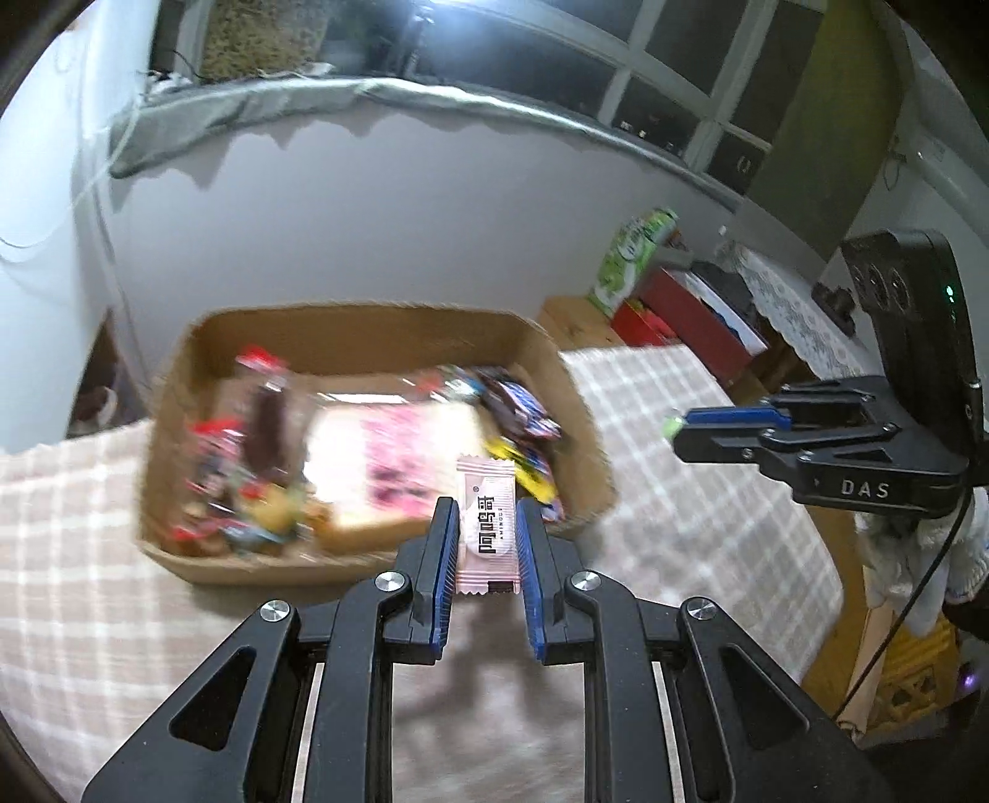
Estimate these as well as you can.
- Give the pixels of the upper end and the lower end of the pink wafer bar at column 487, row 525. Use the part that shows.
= column 485, row 455 and column 488, row 594
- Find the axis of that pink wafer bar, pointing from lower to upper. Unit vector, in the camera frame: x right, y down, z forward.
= [-0.03, -0.85, 0.53]
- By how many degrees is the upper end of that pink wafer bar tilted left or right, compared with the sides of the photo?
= Left by 1 degree.
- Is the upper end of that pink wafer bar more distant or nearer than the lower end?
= More distant.
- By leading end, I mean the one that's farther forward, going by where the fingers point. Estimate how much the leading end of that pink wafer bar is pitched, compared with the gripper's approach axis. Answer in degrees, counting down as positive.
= -44
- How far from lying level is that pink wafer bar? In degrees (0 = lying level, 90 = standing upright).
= 9 degrees.
